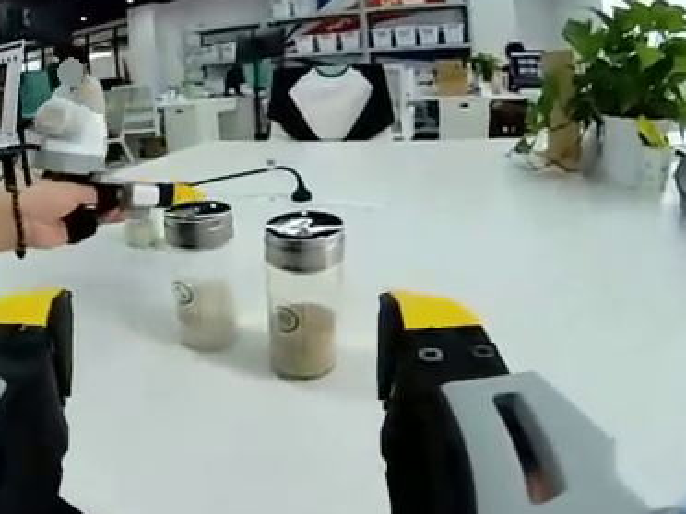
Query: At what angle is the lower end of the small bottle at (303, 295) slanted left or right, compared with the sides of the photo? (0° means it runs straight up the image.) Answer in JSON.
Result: {"direction": "none", "degrees": 0}
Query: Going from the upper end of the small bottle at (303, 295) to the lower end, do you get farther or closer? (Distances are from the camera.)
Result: Farther
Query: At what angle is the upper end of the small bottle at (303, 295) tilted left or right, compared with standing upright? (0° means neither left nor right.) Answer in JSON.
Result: {"direction": "none", "degrees": 0}
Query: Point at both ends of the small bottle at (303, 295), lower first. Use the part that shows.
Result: (302, 378) and (302, 211)
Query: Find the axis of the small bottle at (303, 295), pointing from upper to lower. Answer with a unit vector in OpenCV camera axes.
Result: x=-0.01, y=0.90, z=0.44
